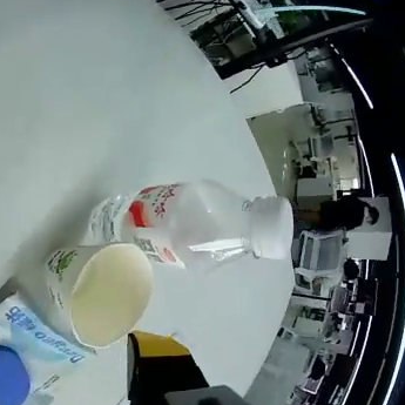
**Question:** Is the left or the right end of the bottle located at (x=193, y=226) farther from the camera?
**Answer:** the left end

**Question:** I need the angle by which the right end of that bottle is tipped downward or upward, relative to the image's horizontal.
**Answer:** downward by 5°

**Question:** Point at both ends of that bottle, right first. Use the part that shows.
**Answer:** (x=292, y=235) and (x=90, y=217)

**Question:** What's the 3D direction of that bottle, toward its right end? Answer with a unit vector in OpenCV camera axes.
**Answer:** [0.91, 0.01, -0.41]

